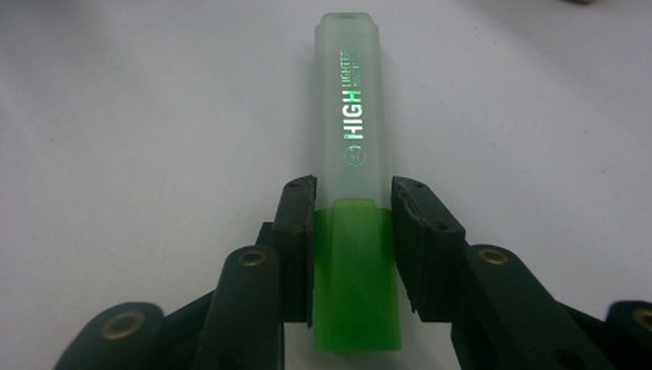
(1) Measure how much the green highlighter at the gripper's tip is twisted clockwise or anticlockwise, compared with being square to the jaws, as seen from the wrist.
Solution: 0°
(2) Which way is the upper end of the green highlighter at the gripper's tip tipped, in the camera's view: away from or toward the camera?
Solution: away from the camera
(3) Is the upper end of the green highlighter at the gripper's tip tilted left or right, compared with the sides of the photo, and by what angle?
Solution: left by 2°
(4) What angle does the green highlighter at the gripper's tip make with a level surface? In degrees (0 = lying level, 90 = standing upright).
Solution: 0°
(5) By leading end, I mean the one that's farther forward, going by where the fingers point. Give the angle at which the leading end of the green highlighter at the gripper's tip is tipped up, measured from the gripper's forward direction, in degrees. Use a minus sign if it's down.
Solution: 51
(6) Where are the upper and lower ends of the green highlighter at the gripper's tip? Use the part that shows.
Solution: (345, 13) and (357, 350)
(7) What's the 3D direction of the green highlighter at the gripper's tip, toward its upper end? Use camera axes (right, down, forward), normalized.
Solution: x=0.00, y=-0.93, z=0.36
